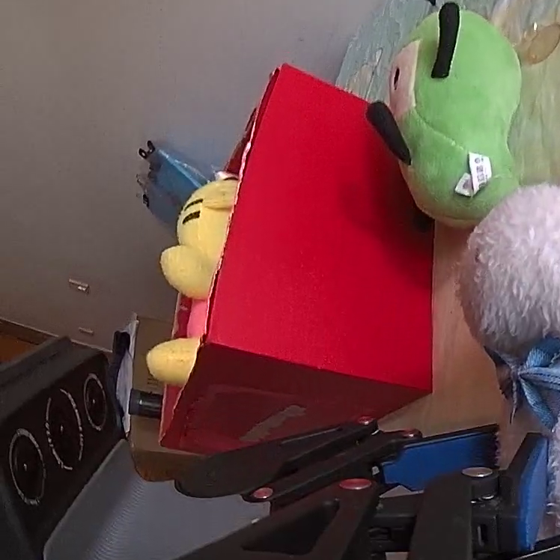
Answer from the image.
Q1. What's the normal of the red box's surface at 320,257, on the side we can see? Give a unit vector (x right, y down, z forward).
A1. x=0.32, y=-0.40, z=-0.86

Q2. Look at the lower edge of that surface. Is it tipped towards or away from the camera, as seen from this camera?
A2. towards

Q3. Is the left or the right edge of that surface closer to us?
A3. left

